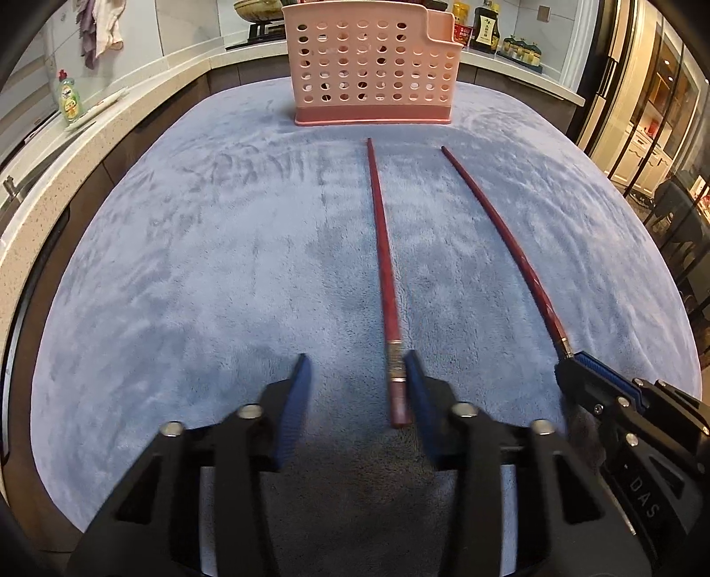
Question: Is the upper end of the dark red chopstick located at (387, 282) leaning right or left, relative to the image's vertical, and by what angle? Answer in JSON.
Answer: {"direction": "left", "degrees": 6}

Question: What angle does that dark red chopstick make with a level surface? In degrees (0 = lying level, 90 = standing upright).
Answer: 0°

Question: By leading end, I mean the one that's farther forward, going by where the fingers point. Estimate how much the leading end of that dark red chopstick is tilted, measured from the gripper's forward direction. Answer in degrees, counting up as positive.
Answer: 42

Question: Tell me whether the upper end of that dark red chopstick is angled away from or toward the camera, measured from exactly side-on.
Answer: Away

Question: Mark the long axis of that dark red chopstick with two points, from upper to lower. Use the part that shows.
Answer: (369, 138) and (399, 427)

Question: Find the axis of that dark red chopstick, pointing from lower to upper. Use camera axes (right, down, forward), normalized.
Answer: [-0.02, -0.84, 0.54]

